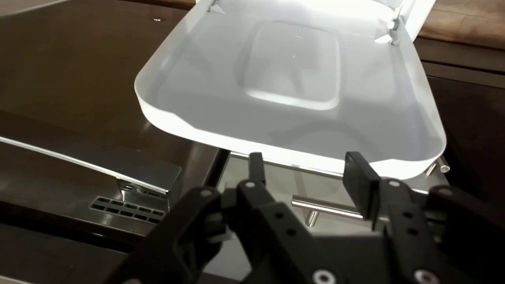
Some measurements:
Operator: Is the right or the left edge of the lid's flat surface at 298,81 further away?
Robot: right
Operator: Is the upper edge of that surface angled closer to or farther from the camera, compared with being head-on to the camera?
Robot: farther
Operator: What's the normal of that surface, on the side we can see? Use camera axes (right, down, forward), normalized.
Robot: (0.10, -0.67, -0.73)
